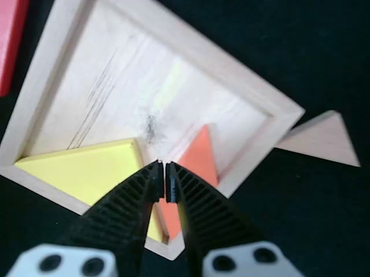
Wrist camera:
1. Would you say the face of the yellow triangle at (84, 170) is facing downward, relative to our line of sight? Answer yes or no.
Yes.
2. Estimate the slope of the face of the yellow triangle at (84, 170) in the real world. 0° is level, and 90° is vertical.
2°.
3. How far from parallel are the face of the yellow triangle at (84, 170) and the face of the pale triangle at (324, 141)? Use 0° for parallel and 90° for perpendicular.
4°.
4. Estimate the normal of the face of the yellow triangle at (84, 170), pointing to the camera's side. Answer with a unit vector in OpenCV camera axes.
[-0.01, 0.36, -0.93]
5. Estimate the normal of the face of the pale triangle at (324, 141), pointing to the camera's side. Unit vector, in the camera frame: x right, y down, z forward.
[0.01, 0.41, -0.91]
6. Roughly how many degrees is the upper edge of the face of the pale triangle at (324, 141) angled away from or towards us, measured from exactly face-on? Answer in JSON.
{"direction": "towards", "degrees": 28}
